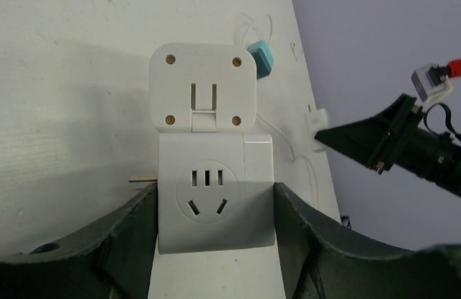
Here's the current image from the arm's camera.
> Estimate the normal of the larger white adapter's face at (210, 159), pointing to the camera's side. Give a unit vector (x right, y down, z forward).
(0.17, -0.09, -0.98)
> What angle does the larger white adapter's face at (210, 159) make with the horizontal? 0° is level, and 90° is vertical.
48°
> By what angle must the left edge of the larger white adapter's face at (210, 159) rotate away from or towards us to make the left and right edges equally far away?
turn it away from us by 6°
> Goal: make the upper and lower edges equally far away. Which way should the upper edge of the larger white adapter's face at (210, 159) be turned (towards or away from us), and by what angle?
turn it towards us by 3°
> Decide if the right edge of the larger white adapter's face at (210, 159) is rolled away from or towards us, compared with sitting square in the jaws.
away from us
